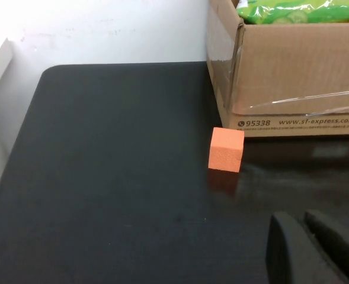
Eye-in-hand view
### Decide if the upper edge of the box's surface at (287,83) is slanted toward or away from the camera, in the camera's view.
toward the camera

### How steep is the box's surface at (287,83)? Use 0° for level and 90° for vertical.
88°

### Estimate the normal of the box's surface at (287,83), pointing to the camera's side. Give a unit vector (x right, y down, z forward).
x=0.06, y=0.67, z=-0.74

